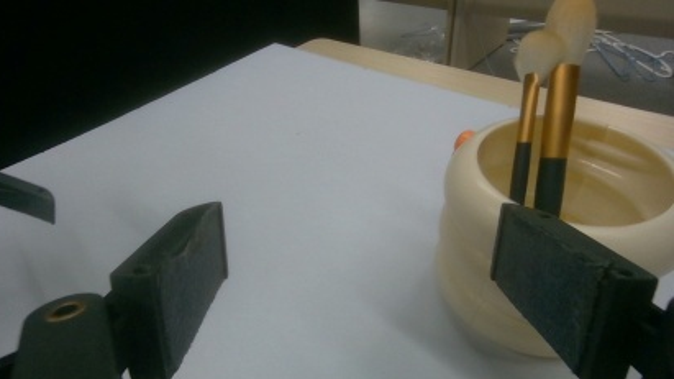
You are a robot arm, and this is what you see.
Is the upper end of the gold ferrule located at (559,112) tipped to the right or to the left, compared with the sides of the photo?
To the right

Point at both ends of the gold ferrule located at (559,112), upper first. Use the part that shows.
(566,64) and (553,157)

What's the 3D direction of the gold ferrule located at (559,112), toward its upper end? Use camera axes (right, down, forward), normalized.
[0.05, -0.99, -0.15]

